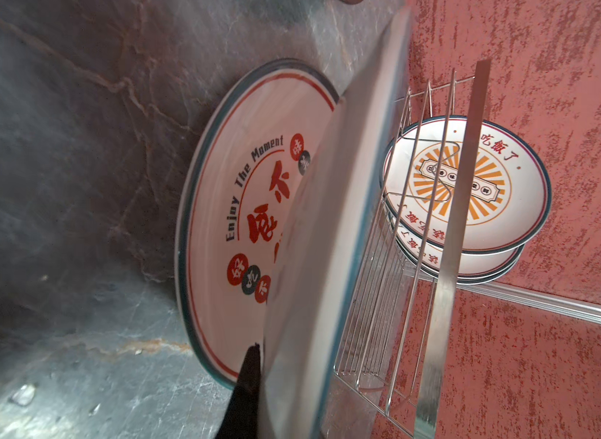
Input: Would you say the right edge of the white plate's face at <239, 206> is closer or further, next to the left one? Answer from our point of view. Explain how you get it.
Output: Normal (right, down, forward): (0.87, 0.15, -0.46)
Result: further
